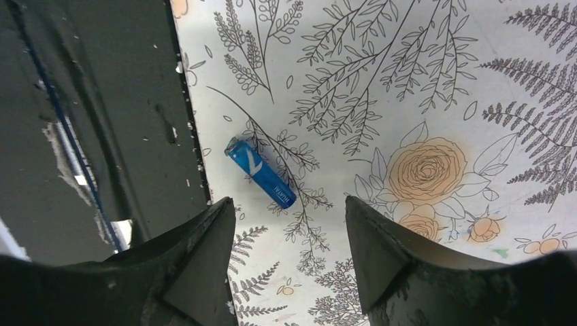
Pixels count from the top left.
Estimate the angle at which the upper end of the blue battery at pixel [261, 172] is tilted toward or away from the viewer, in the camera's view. toward by 19°
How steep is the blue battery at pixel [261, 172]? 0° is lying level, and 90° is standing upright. 0°
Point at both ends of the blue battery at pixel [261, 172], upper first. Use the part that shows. [230, 140] and [291, 204]
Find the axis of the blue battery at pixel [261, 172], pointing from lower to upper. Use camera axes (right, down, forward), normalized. [-0.63, -0.69, -0.35]
